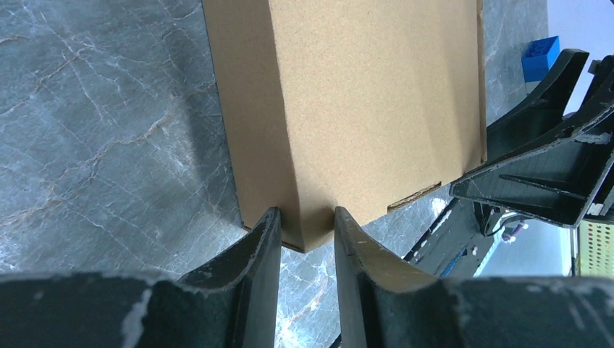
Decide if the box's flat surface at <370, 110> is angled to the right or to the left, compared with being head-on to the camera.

Right

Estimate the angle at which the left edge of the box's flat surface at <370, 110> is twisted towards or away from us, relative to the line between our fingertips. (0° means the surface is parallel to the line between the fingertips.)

39° towards

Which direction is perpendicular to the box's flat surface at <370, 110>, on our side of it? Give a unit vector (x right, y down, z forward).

x=0.62, y=0.08, z=-0.78

